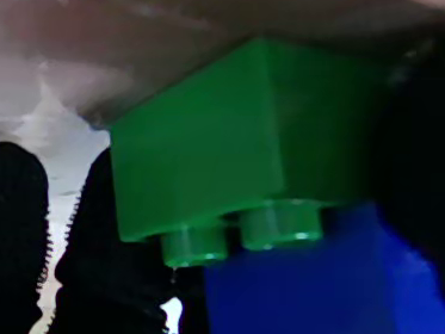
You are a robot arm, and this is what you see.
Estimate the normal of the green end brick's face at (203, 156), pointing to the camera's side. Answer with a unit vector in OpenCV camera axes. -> x=-0.67, y=-0.06, z=-0.74
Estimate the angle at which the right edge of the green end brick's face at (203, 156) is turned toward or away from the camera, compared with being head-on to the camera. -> 44 degrees toward.
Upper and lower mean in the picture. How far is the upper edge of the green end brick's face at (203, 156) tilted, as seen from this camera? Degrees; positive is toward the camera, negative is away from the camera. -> -5
